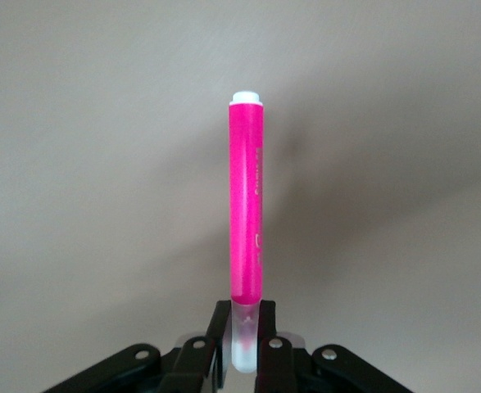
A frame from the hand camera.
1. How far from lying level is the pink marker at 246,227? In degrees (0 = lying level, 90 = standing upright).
5 degrees
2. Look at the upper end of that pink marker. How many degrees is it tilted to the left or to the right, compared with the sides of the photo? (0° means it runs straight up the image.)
0 degrees
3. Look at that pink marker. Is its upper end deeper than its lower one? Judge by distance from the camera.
No
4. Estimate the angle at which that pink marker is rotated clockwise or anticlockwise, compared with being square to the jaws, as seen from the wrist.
Clockwise by 2 degrees
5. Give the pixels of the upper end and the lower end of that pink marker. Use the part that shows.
246,91 and 245,372
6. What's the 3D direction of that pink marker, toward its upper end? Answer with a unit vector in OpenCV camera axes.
[0.00, -0.98, -0.22]
